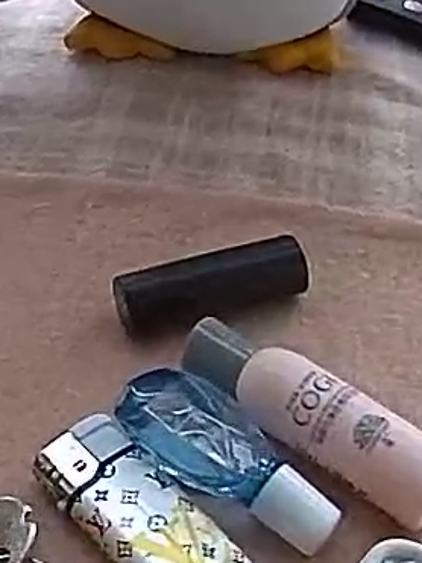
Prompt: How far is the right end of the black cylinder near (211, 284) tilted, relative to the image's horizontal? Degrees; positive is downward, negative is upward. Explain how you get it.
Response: Ends: right (305, 259); left (116, 309)
Result: -15

